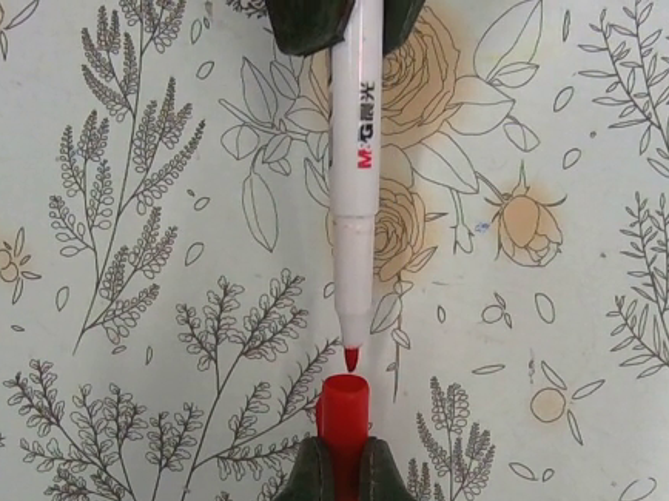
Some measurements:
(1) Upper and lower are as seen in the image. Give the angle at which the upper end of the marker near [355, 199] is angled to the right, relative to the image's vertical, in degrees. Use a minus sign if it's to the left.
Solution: 1
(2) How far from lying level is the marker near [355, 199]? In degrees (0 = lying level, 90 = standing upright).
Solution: 24°
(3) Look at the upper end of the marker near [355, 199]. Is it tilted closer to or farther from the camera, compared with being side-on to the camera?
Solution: closer to the camera
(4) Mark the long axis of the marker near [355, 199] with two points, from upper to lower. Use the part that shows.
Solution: [358, 0] and [352, 370]
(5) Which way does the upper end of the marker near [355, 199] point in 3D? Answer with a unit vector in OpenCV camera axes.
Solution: x=0.00, y=-0.97, z=-0.25
